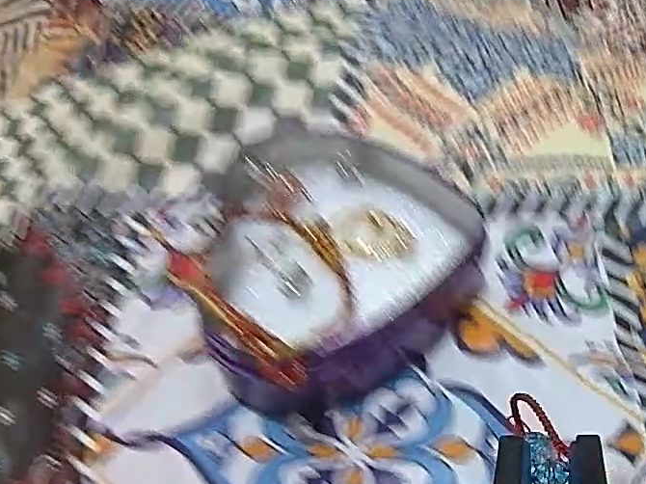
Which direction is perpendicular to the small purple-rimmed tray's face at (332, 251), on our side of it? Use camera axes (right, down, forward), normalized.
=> [-0.15, -0.68, -0.72]
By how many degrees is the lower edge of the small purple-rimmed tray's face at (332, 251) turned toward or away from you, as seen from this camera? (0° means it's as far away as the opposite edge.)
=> 42° toward
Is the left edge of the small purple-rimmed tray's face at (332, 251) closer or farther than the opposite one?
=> farther
